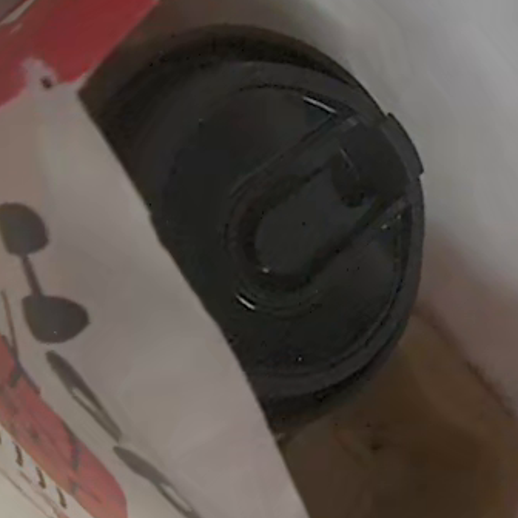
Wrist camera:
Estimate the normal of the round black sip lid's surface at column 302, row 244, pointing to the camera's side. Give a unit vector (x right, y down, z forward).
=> [0.41, 0.01, -0.91]
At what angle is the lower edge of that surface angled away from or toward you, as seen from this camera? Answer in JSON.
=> {"direction": "none", "degrees": 0}
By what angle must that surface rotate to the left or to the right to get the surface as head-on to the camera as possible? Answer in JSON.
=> {"turn": "left", "degrees": 26}
